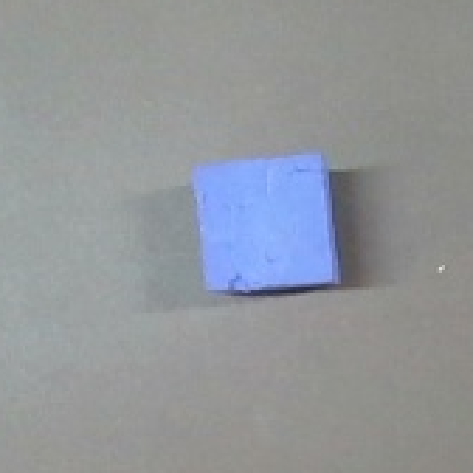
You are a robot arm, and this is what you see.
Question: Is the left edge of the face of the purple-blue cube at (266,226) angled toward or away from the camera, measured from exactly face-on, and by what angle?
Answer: 6° away.

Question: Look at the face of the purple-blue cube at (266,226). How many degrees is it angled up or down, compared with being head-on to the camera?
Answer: 5° up.

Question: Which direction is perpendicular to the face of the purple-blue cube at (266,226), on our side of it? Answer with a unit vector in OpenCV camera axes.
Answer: [-0.13, -0.09, -0.99]

